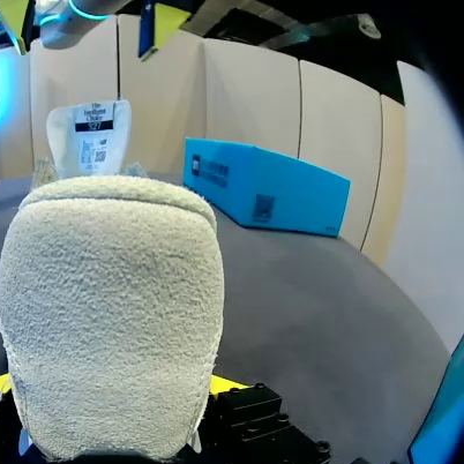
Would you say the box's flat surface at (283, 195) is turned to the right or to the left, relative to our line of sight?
Right
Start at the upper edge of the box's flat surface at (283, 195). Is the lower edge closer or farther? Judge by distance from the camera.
Farther
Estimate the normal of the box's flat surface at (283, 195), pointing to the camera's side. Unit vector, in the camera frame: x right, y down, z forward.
[0.44, 0.39, -0.81]
